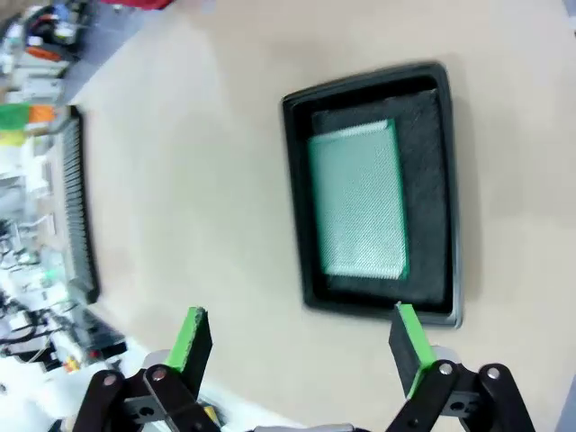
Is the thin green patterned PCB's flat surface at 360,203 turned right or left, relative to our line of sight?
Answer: left
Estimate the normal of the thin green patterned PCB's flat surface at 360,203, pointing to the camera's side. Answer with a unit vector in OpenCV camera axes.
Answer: x=-0.61, y=0.10, z=-0.78
